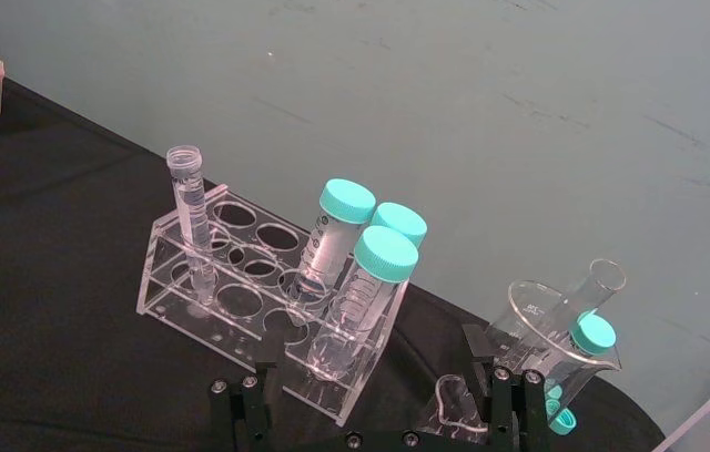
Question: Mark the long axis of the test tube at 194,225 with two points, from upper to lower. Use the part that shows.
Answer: 181,146 and 207,304

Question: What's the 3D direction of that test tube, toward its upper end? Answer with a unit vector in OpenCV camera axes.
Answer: (0.06, -0.80, -0.59)

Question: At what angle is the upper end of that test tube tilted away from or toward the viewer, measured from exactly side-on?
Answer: toward by 36°

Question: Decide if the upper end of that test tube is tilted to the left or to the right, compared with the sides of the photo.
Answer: left

